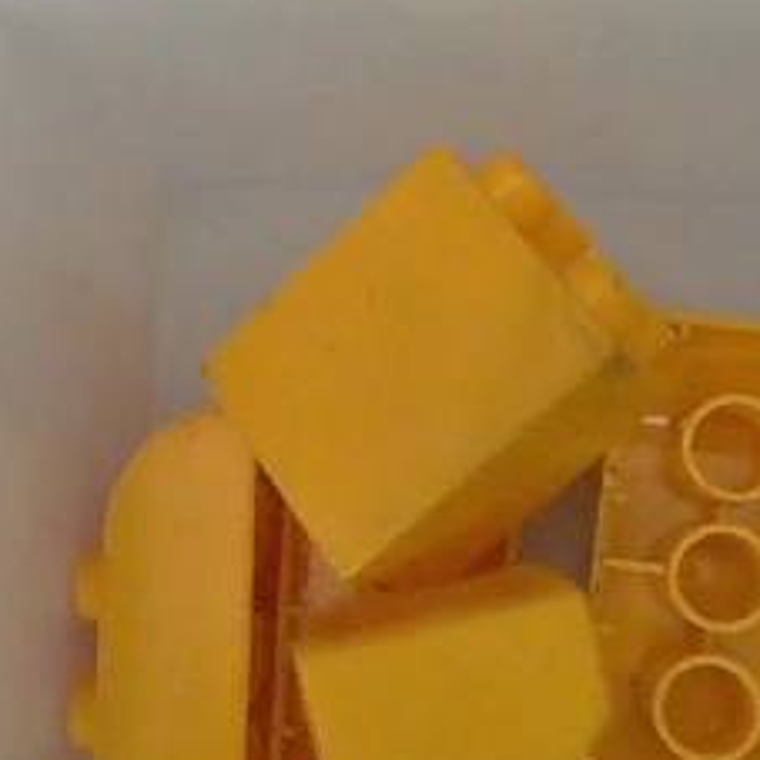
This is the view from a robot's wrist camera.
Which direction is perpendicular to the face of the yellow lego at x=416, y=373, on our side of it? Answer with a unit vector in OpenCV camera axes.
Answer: [-0.22, -0.13, -0.97]
